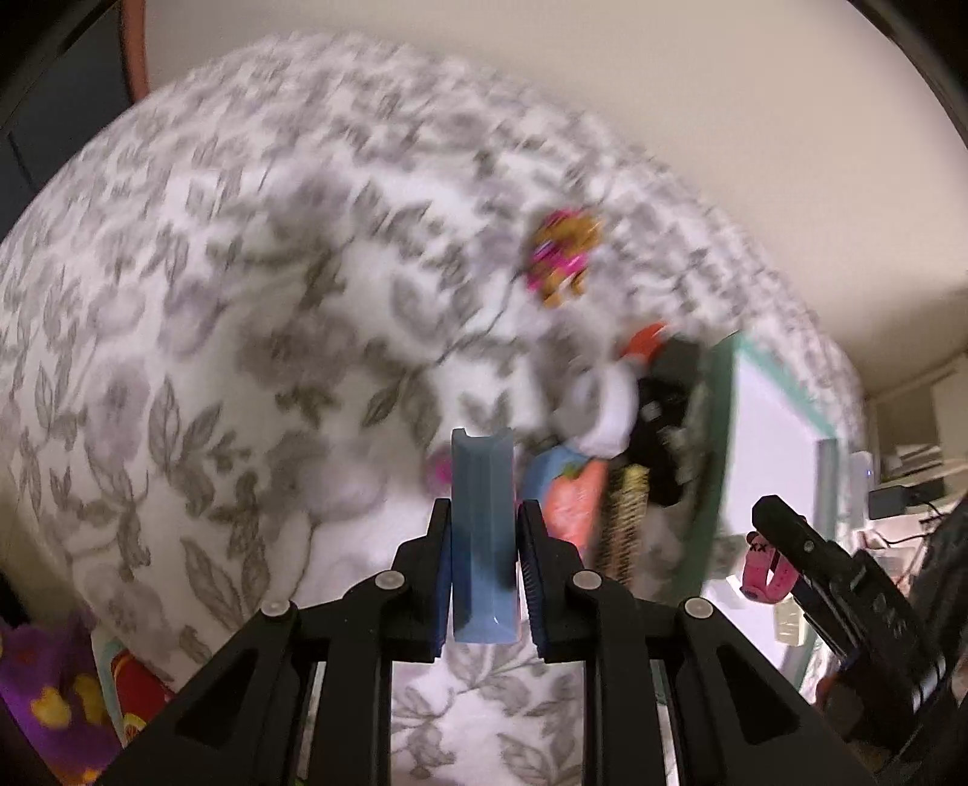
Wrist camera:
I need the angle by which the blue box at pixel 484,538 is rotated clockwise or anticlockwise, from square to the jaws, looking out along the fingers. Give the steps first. Ends: upper 483,430; lower 484,645
Axis, lower to upper (right, down, forward): (-0.01, -0.89, 0.46)
Fingers: (-0.02, -0.21, 0.98)
Result: 0°
